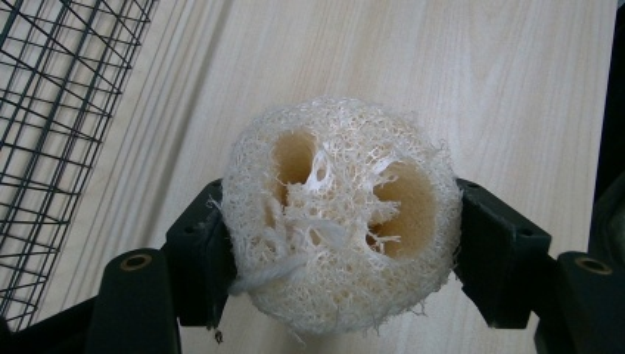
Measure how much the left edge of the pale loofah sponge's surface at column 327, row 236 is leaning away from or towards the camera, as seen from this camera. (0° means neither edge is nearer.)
11 degrees towards
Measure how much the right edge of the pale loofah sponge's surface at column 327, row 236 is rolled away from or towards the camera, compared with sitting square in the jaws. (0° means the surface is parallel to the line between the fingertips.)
8 degrees away
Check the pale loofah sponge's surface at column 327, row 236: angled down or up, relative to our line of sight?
up
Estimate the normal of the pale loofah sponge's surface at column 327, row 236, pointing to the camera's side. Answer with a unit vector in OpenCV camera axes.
[0.13, -0.32, -0.94]
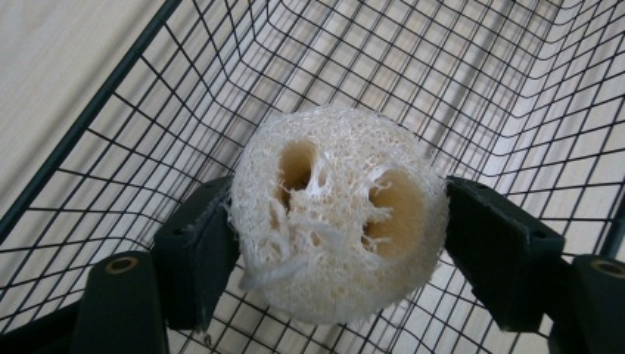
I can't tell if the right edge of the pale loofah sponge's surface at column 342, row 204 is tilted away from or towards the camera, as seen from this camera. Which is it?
away
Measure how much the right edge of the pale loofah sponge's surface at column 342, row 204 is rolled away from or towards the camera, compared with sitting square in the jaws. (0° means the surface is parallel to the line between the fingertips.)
10 degrees away
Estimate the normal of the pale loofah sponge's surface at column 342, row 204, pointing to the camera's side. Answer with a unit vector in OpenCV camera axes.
[0.18, -0.23, -0.96]
